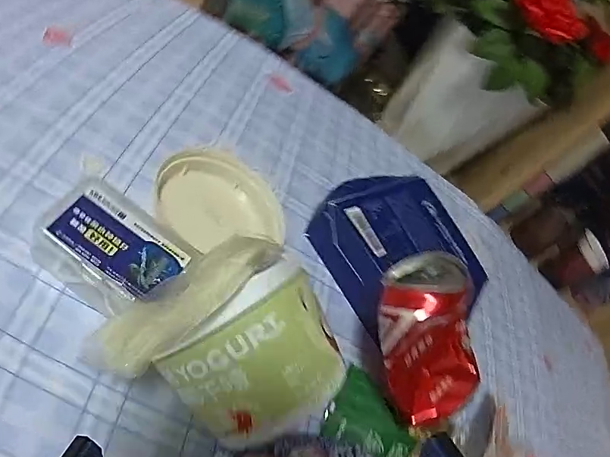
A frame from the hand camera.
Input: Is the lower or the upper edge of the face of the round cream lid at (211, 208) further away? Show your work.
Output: Normal (right, down, forward): [0.55, -0.57, -0.61]
Result: upper
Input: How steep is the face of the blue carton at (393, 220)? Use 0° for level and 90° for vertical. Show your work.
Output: Normal (right, down, forward): [0.60, -0.50, -0.62]
Up: [0.58, -0.56, -0.59]
Result: 4 degrees
